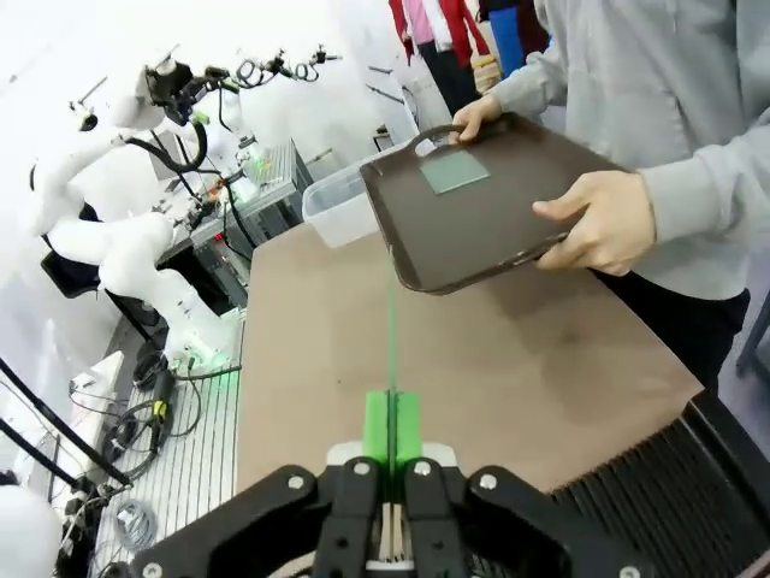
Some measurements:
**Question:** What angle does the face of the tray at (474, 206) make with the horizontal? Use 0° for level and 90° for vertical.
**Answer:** 3°

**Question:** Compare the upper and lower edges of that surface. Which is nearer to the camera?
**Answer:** Lower

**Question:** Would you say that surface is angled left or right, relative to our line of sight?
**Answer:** Left

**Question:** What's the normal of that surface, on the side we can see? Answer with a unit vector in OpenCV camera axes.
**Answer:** x=-0.34, y=-0.75, z=-0.57

